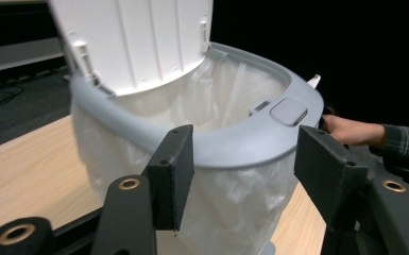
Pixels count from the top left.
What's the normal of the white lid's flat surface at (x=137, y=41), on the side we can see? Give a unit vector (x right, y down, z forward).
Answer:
x=0.77, y=0.32, z=-0.54
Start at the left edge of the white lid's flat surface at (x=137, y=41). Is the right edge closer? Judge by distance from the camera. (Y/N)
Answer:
N
